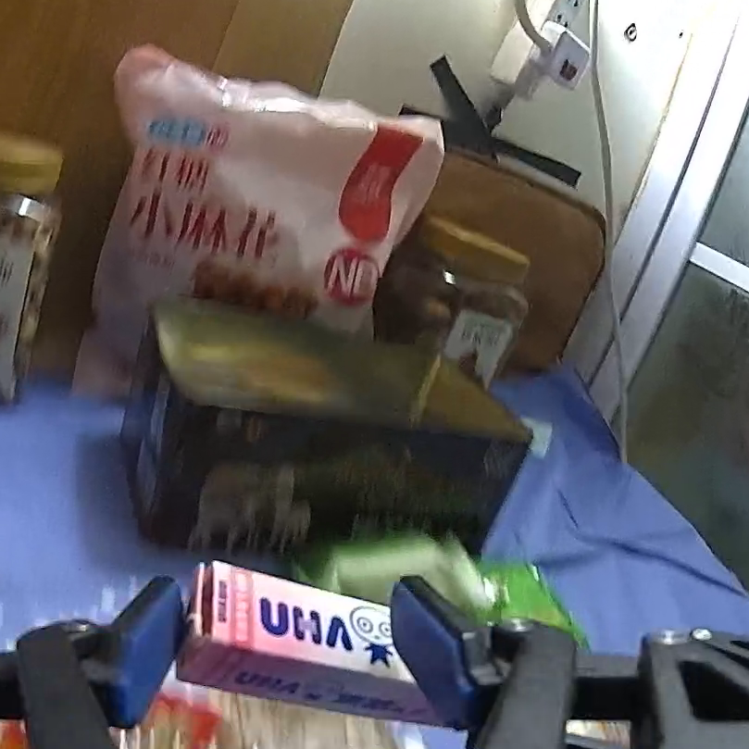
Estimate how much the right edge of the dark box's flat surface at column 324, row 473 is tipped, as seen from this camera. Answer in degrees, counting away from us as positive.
23
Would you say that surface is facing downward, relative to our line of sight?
yes
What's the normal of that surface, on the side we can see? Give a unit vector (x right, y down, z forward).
(0.40, 0.40, -0.83)
